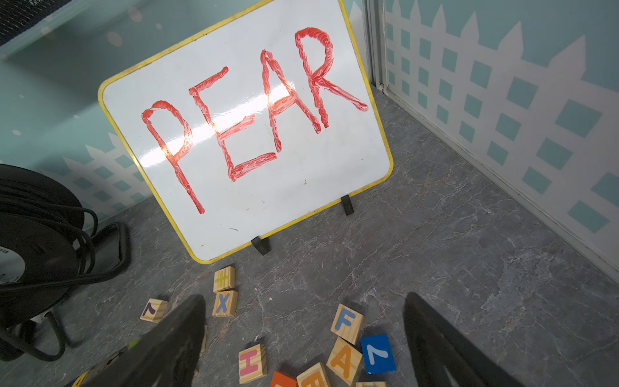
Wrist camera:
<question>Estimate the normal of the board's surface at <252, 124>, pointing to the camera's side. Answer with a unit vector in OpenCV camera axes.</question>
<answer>(0.10, 0.25, -0.96)</answer>
